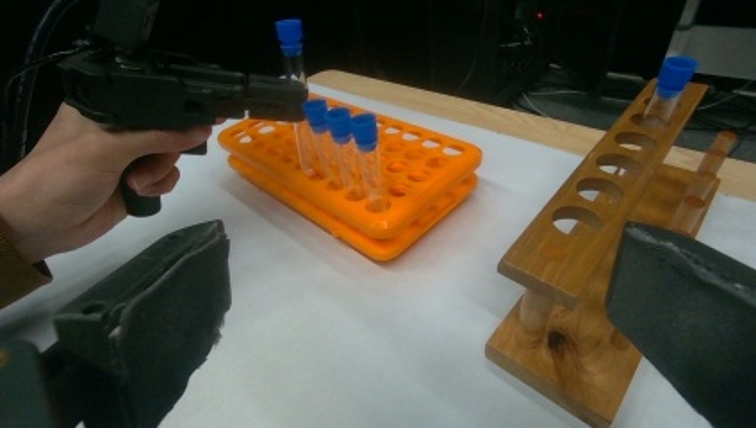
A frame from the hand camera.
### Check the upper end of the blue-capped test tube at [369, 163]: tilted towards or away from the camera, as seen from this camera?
Towards

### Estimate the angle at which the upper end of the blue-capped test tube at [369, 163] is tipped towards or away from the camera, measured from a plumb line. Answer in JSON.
{"direction": "towards", "degrees": 4}

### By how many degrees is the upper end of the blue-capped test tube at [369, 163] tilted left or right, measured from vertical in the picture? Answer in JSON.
{"direction": "left", "degrees": 9}

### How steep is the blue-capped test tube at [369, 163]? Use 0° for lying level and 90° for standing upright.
86 deg

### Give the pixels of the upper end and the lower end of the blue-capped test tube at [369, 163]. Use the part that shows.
[362, 113] and [377, 211]

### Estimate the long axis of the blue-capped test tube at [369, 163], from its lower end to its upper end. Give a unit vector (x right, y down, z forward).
[-0.11, -0.72, -0.68]

